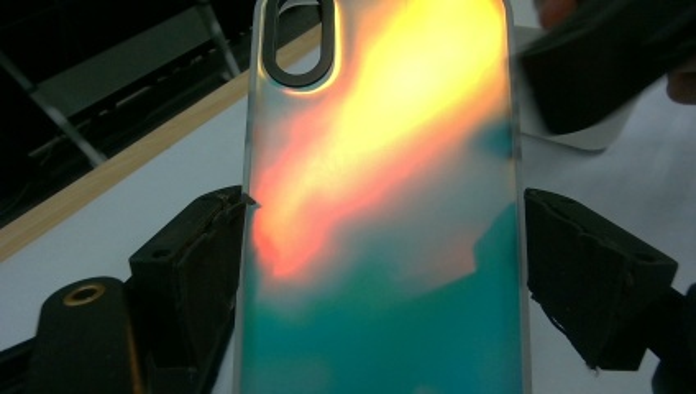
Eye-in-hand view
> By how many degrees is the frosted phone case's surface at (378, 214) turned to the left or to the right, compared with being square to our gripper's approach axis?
3 degrees right.
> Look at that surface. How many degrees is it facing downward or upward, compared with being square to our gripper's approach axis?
26 degrees up.
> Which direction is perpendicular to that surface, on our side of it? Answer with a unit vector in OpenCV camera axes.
[0.04, -0.14, -0.99]
